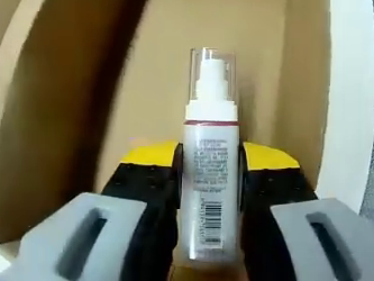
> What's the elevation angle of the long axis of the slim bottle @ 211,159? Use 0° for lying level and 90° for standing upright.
17°.
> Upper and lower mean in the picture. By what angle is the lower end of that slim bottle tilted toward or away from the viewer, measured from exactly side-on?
Toward by 15°.
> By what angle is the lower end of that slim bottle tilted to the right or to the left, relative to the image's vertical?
Left by 1°.
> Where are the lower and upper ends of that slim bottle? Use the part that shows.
209,266 and 213,48
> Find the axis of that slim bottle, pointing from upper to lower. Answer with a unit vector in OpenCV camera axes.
(-0.07, 0.96, -0.28)
